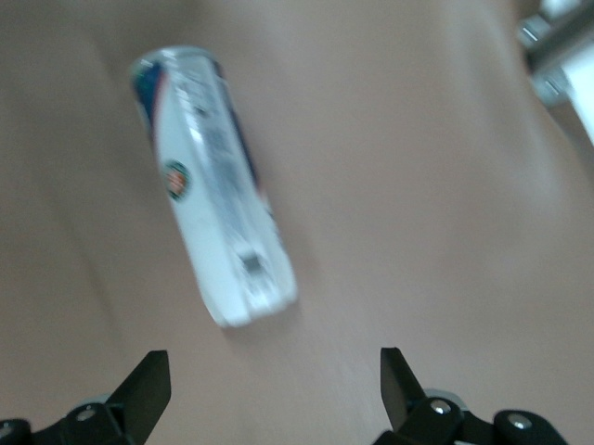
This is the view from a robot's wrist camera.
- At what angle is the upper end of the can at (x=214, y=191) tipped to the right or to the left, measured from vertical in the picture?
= Left by 20 degrees
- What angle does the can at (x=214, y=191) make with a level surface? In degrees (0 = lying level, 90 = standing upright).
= 4 degrees
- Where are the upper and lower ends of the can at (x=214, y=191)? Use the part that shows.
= (x=163, y=48) and (x=261, y=318)
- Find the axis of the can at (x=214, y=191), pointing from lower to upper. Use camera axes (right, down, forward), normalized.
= (-0.34, -0.94, -0.01)
